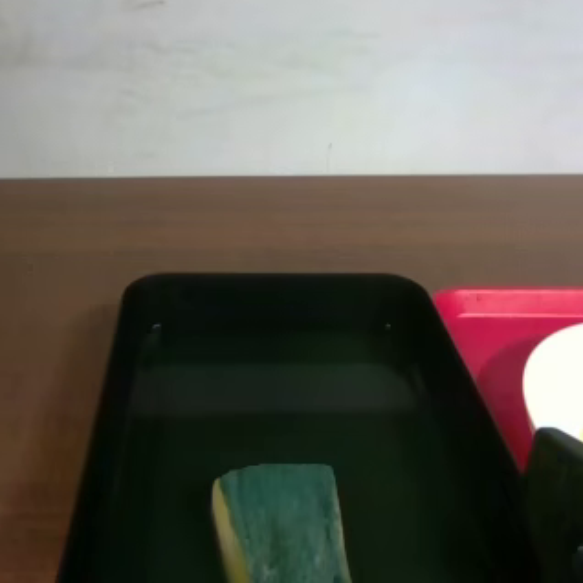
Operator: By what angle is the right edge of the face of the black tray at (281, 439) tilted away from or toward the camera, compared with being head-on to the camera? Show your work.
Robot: Normal (right, down, forward): [0.06, -0.83, -0.56]
Result: 5° away from the camera.
